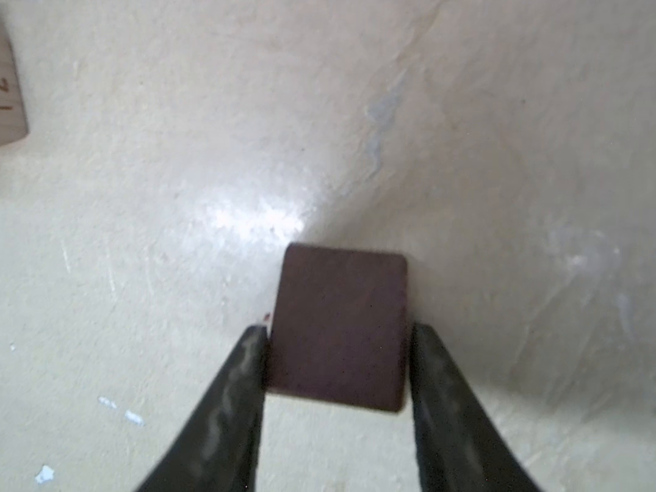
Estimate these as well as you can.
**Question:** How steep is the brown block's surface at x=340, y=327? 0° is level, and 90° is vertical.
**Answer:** 35°

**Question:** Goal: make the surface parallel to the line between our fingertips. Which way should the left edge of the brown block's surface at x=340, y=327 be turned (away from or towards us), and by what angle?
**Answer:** turn it 6° towards us

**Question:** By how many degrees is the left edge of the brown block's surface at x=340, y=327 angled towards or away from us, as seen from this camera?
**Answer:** 6° away

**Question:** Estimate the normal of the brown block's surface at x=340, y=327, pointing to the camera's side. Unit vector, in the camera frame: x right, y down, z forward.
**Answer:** (-0.13, -0.08, -0.99)

